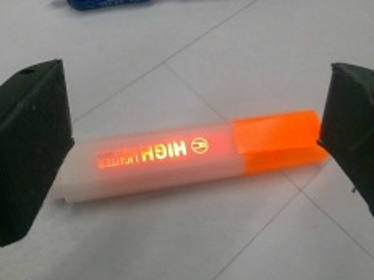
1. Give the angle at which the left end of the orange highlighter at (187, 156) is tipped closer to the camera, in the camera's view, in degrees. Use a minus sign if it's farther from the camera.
7
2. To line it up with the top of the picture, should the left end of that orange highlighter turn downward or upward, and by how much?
Turn it 9 deg upward.
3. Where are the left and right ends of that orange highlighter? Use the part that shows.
(53, 177) and (322, 135)
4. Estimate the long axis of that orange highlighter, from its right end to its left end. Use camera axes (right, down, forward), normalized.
[-0.98, 0.15, -0.11]
